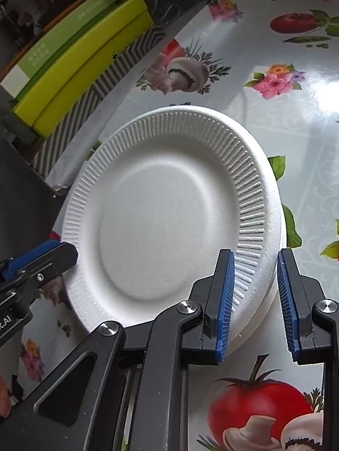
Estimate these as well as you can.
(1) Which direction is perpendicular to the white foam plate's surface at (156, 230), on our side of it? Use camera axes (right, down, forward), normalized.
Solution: (-0.56, -0.20, -0.80)
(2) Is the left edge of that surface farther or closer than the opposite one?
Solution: Farther
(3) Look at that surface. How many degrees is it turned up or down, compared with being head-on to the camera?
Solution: Up by 14 deg
